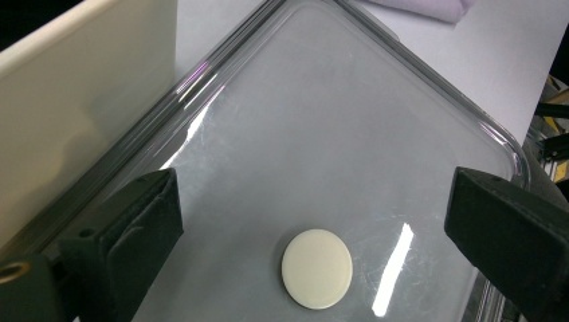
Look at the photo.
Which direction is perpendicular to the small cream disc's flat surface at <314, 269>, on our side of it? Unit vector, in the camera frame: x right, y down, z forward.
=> x=0.30, y=-0.27, z=-0.91
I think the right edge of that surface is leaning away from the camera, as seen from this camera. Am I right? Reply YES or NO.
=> YES
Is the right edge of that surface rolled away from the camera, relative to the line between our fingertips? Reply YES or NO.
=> YES
